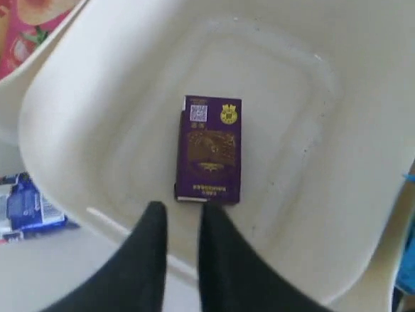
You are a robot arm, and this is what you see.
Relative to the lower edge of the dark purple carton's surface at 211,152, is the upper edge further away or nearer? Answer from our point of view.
Further away.
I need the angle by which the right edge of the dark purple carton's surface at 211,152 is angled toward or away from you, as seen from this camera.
Away from me by 3 degrees.
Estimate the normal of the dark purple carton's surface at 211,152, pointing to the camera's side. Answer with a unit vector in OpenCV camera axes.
(0.04, -0.18, -0.98)
